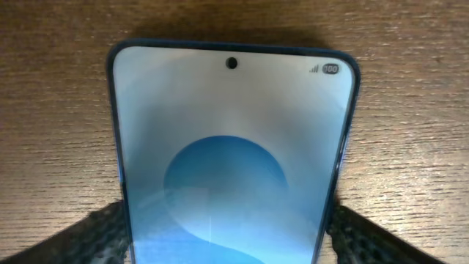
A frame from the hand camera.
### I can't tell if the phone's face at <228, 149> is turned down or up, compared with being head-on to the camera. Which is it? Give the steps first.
Normal (right, down, forward): [-0.01, 0.33, -0.94]
Result: Down.

